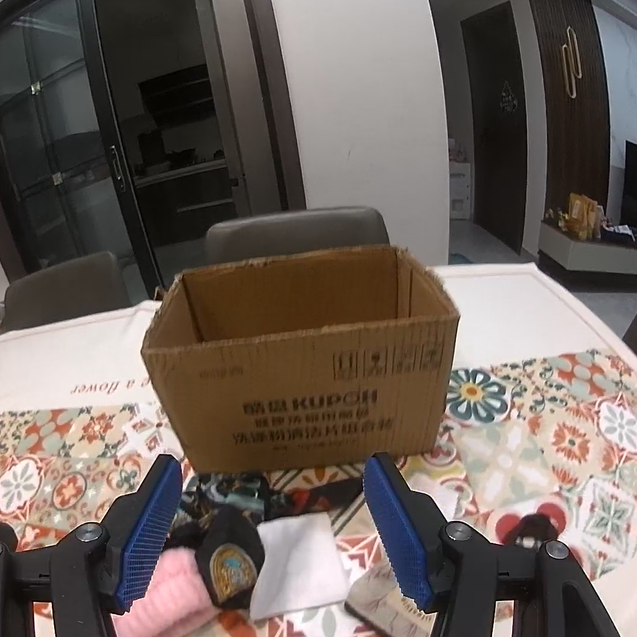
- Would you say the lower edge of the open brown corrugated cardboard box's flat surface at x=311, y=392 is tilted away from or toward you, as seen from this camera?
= Away from me.
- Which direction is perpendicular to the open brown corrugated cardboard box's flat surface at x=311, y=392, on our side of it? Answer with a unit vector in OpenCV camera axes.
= x=0.09, y=0.52, z=-0.85
